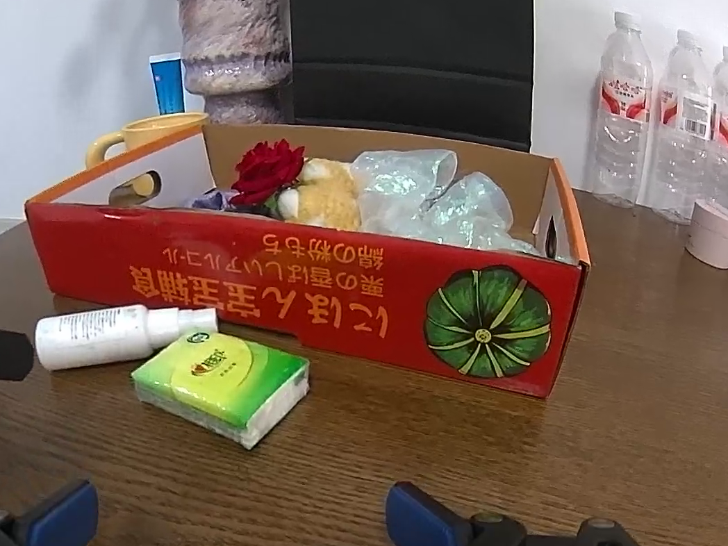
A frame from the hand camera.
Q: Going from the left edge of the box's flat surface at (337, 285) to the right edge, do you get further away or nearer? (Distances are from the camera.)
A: Nearer.
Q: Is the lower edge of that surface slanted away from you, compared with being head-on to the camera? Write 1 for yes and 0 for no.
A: 1
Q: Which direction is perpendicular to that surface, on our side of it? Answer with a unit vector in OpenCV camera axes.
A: [-0.29, 0.47, -0.83]
